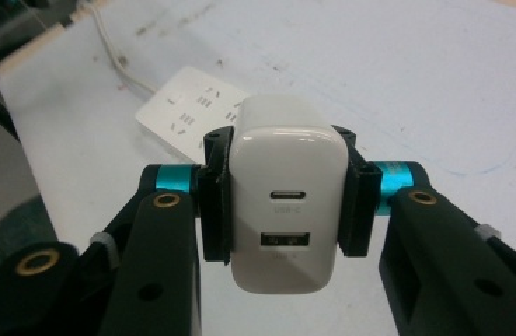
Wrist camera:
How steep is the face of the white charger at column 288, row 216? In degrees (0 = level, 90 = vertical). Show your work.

Normal (right, down, forward): (-0.01, 0.35, -0.94)
Up: (-0.22, -0.48, -0.85)
Result: 51°

